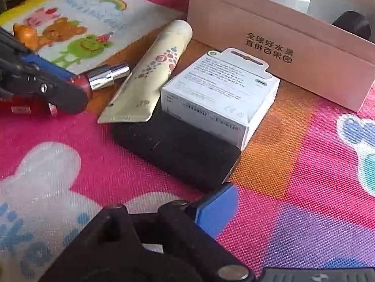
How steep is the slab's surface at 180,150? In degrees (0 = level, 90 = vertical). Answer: 2°
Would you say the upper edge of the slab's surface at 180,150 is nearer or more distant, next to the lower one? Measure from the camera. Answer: More distant
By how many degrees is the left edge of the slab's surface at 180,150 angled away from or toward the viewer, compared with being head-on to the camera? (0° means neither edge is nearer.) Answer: 2° toward the viewer
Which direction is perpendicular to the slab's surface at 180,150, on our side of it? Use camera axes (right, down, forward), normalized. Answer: (0.04, -0.71, -0.71)
